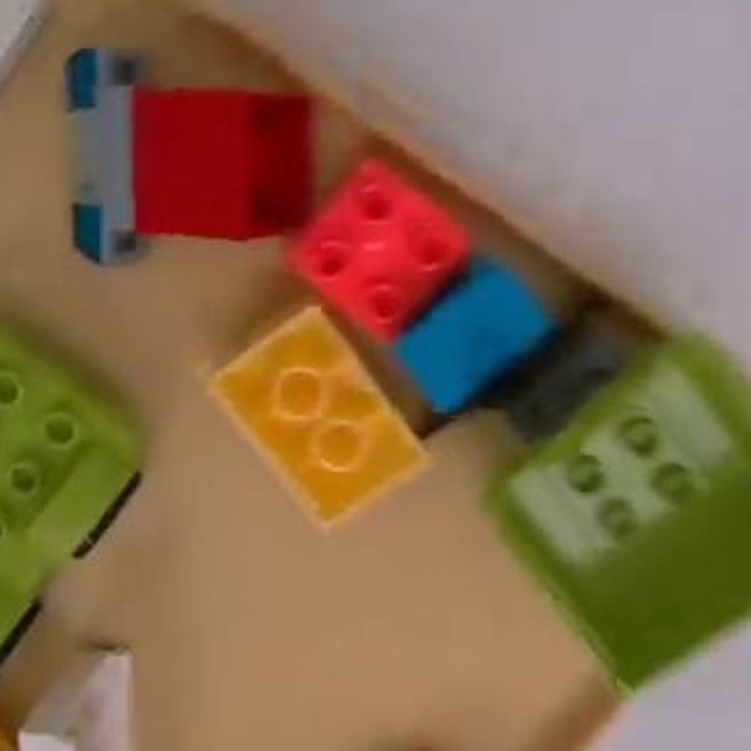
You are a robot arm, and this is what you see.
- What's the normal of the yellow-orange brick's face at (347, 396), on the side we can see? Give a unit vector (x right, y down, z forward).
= [-0.02, 0.29, -0.96]
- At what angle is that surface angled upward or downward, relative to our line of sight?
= Down by 18 deg.
